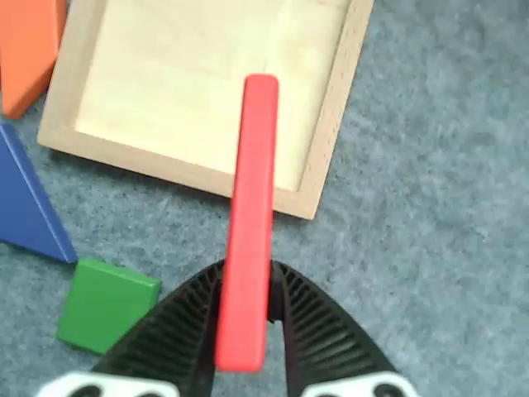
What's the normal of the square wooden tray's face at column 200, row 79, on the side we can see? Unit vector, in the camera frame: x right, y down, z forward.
[-0.04, 0.01, -1.00]
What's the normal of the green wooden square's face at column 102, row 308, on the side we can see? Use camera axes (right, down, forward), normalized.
[-0.03, -0.02, -1.00]
